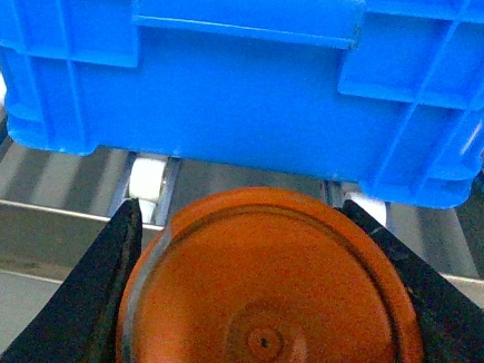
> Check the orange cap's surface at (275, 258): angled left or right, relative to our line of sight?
right
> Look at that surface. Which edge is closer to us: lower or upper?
the lower edge
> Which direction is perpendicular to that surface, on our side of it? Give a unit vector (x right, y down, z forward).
[0.13, -0.31, -0.94]
